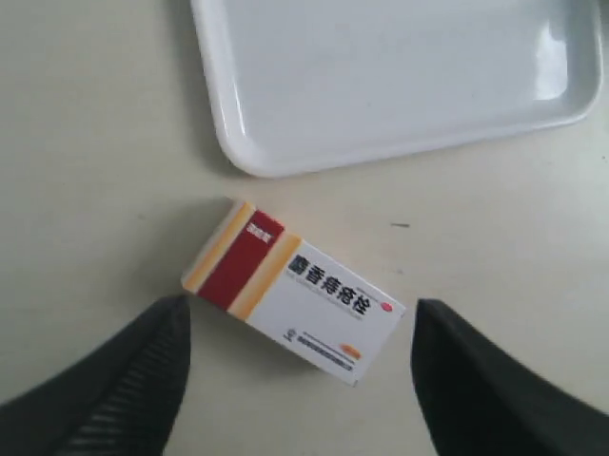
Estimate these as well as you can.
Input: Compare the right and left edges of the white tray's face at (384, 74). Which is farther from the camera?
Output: The right edge
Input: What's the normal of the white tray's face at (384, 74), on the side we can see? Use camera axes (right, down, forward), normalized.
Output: x=0.20, y=0.14, z=-0.97
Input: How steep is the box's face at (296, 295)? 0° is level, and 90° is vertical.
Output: 1 deg
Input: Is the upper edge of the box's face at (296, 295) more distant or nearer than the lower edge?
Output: Nearer
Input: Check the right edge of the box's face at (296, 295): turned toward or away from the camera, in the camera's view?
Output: Away from the camera
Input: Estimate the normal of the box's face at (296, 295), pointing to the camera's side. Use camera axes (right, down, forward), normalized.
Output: x=0.22, y=0.16, z=-0.96
